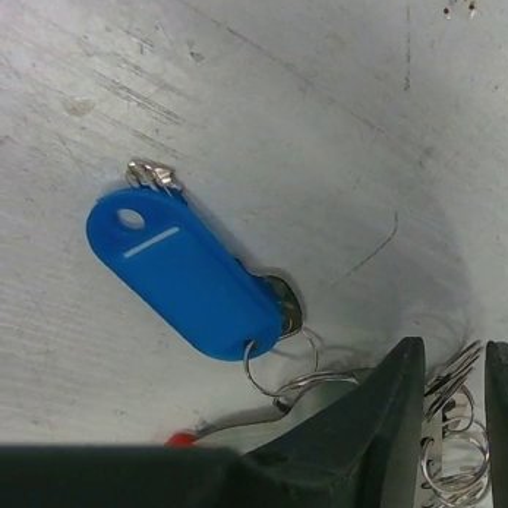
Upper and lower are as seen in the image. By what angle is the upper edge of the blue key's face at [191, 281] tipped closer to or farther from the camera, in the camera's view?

32 degrees closer to the camera

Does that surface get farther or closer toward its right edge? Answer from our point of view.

Closer

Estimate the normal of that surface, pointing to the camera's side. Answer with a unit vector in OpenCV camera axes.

[-0.09, 0.49, -0.87]

